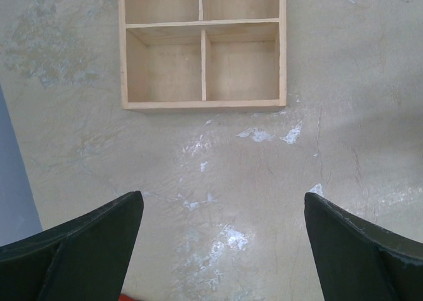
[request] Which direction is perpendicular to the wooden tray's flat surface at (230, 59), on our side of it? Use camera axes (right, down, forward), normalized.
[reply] x=-0.14, y=0.05, z=-0.99
